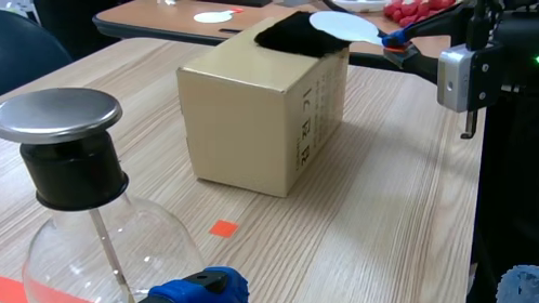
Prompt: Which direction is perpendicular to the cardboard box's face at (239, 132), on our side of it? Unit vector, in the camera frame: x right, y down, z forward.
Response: [-0.40, 0.47, -0.79]

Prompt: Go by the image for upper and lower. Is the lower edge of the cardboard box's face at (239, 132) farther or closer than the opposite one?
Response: farther

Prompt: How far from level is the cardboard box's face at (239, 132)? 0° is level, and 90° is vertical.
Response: 90 degrees

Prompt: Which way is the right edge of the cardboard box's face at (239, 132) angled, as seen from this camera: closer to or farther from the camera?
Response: closer to the camera

